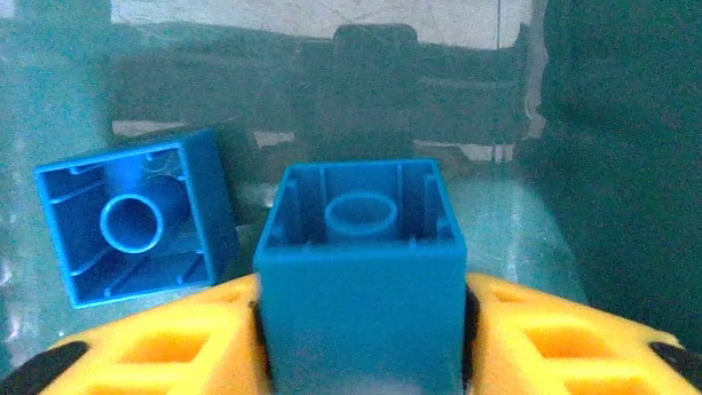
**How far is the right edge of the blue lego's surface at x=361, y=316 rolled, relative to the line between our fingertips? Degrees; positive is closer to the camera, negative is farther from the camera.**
0

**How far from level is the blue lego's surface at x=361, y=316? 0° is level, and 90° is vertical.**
8 degrees

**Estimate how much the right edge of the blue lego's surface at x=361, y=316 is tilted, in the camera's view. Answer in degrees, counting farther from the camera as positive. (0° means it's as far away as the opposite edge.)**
0

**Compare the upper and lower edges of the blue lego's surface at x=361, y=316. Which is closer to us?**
upper

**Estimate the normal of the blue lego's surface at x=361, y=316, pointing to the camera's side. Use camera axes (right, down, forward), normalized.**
(-0.02, 0.42, -0.91)

